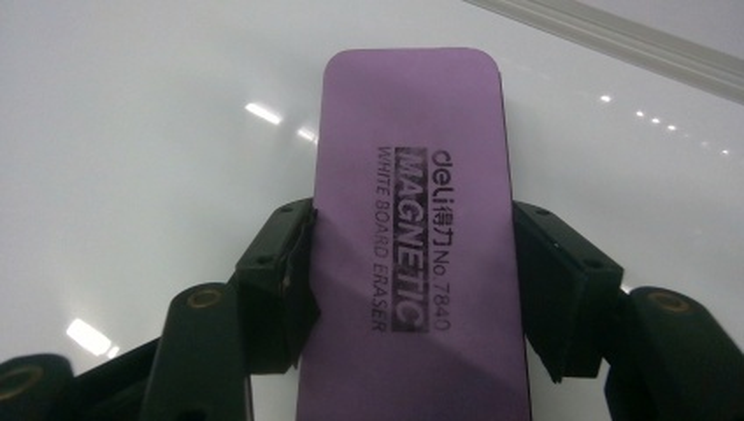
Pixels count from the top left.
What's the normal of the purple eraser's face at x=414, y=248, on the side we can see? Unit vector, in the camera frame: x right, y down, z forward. (-0.08, -0.29, -0.95)
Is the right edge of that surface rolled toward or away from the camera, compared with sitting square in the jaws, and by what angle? Toward by 5 degrees
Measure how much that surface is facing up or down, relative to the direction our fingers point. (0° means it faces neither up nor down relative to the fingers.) Up by 34 degrees
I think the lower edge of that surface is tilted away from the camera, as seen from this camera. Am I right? No
